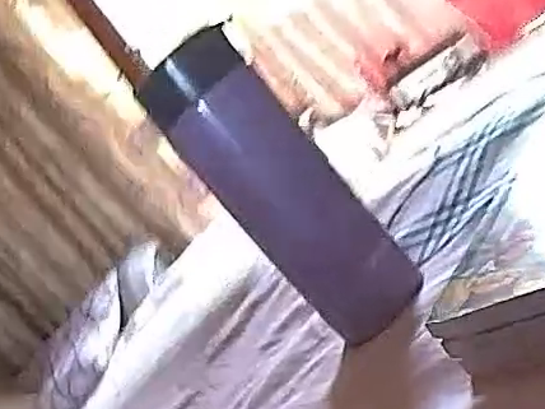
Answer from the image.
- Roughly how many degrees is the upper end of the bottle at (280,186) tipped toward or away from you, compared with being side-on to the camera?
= Toward by 6 degrees.
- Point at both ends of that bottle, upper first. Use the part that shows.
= (170,50) and (397,319)
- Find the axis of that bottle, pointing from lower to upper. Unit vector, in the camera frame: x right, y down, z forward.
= x=-0.67, y=-0.73, z=-0.11
